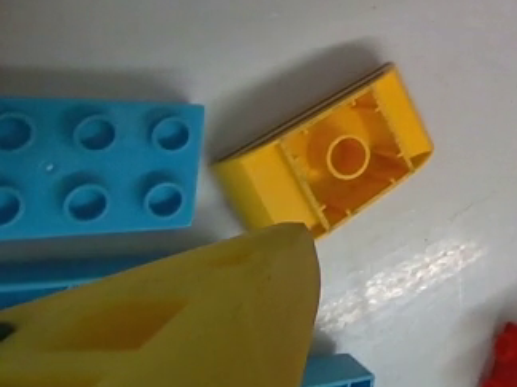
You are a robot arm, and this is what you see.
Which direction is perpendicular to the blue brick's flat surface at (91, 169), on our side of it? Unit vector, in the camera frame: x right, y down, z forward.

x=0.30, y=0.10, z=-0.95

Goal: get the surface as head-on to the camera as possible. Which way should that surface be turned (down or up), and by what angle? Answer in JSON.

{"turn": "up", "degrees": 4}

